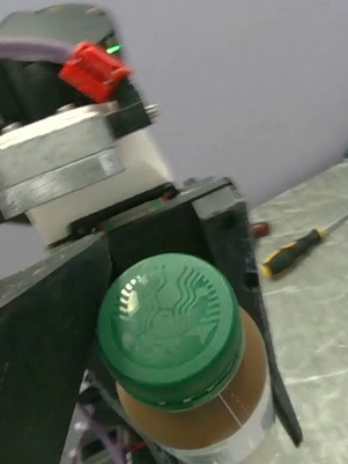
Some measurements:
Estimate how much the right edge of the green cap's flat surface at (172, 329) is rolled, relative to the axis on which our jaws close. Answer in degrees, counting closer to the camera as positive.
3
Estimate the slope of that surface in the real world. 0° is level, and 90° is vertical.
24°
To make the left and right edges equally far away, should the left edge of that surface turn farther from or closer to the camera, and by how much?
Turn it closer to the camera by 13°
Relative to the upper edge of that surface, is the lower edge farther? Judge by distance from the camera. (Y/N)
N
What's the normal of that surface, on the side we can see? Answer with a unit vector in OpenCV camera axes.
(-0.22, -0.42, -0.88)
